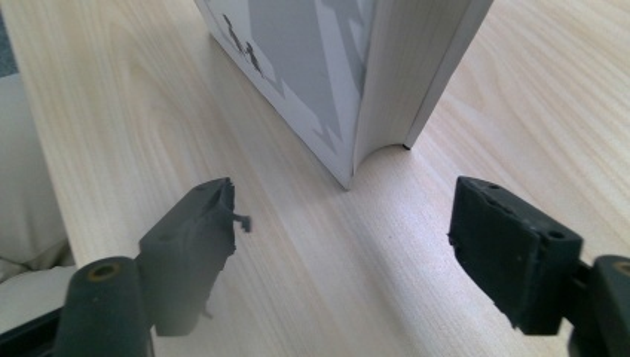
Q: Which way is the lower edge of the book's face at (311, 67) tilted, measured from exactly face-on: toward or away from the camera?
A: away
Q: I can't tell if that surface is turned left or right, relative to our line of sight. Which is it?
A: left
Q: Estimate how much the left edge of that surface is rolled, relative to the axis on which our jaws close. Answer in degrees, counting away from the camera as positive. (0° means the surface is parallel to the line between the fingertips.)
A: 50
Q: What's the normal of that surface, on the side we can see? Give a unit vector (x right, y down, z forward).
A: x=-0.77, y=0.60, z=-0.21
